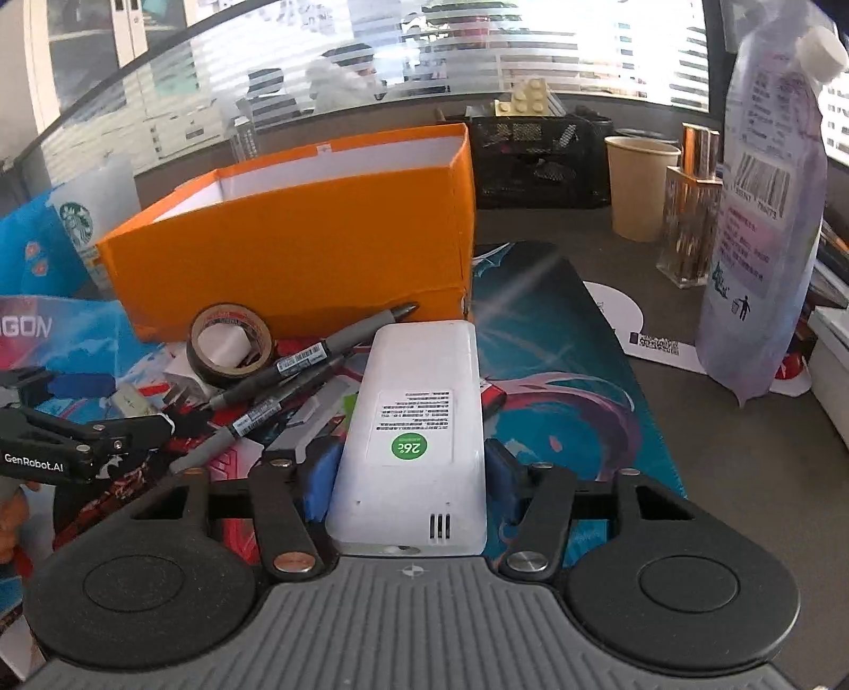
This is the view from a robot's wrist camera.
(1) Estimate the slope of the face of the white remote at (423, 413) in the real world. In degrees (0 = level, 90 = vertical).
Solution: 6 deg
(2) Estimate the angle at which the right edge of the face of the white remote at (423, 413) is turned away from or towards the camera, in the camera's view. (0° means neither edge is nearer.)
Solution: towards the camera by 6 deg
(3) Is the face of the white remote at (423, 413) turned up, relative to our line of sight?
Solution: yes
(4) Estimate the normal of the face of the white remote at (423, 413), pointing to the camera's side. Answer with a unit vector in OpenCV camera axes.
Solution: x=-0.07, y=-0.84, z=-0.53
